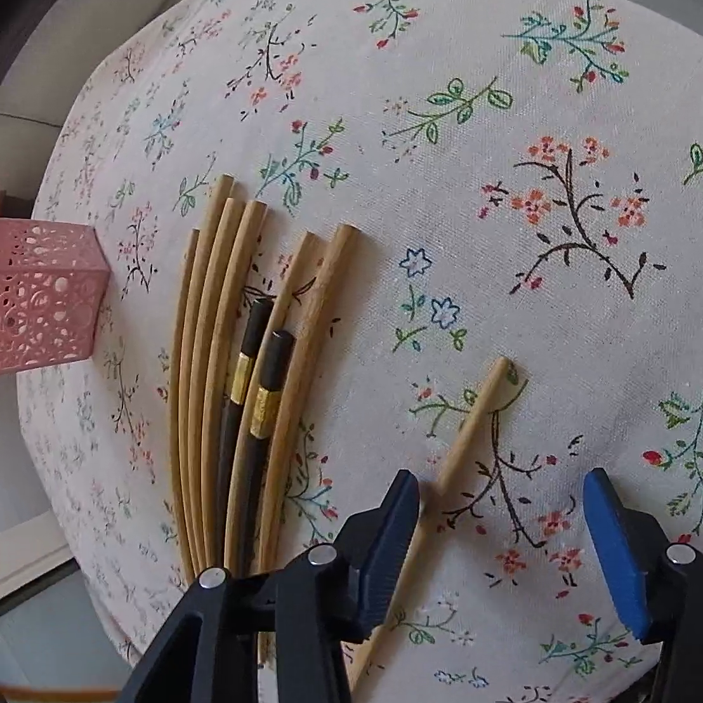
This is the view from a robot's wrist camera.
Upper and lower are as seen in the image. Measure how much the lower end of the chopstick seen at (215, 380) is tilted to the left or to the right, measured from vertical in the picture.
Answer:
left by 7 deg
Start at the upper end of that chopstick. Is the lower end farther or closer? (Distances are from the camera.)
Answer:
farther
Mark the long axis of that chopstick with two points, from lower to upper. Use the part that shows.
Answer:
(213, 563) and (257, 201)
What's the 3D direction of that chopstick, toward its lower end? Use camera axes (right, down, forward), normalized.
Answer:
x=-0.25, y=0.94, z=0.22
